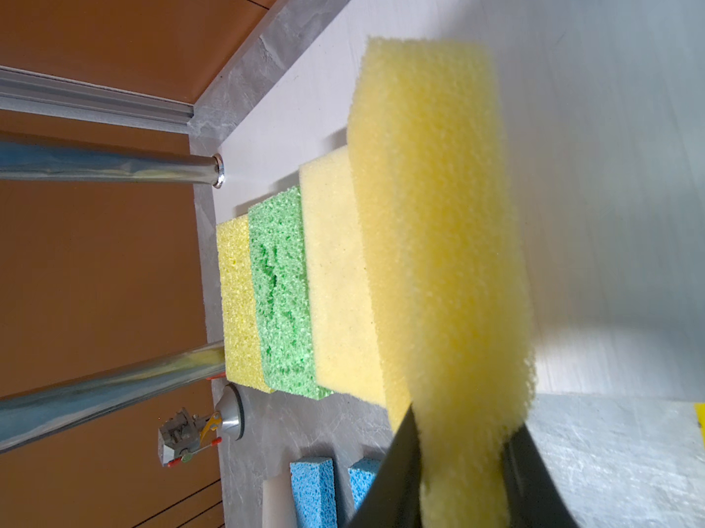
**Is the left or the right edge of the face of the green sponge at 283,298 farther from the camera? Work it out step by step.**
Normal (right, down, forward): x=-0.82, y=0.11, z=-0.56
Result: Left

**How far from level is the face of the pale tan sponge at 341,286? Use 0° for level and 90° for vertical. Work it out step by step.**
Normal (right, down, forward): x=-0.82, y=0.11, z=-0.56
Up: x=-0.82, y=0.11, z=-0.56
Result: 0 deg

